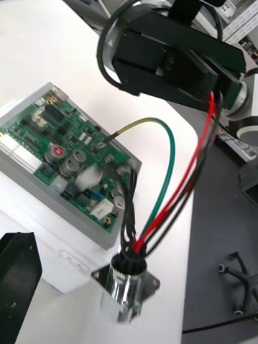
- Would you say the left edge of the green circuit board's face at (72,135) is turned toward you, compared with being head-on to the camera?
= Yes
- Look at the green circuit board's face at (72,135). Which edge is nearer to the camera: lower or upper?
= Lower
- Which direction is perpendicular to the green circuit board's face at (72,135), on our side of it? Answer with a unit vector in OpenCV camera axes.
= [0.61, -0.49, -0.62]
